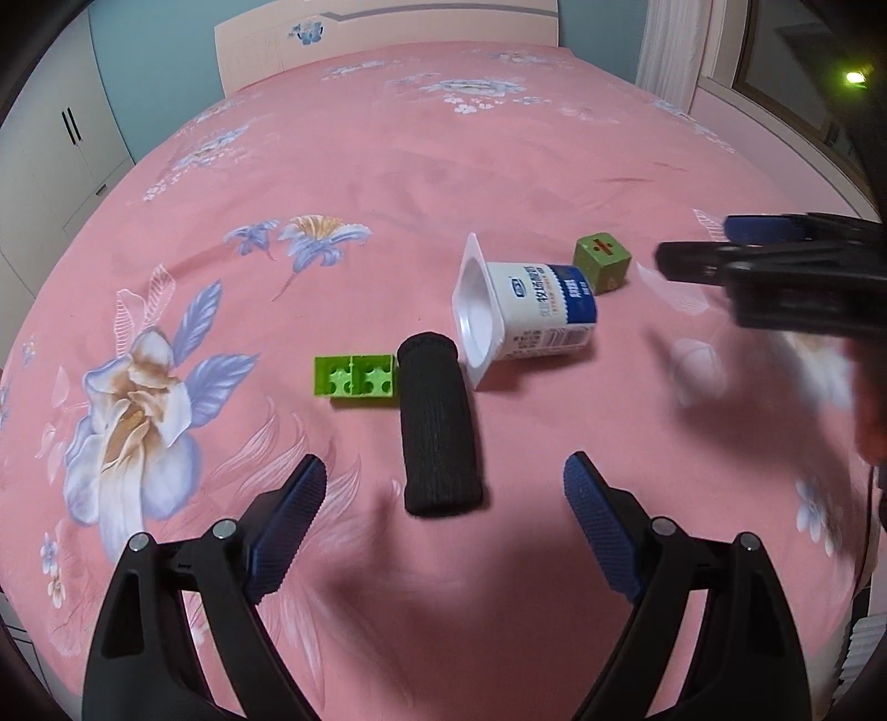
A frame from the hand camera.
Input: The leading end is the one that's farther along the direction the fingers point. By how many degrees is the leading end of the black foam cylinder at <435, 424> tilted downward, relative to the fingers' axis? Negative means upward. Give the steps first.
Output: Ends: upper <423, 332>; lower <447, 516>
Axis, lower to upper (right, down, forward): (-0.13, -0.84, 0.53)
Fingers: (0.00, -0.24, 0.97)
Result: -44
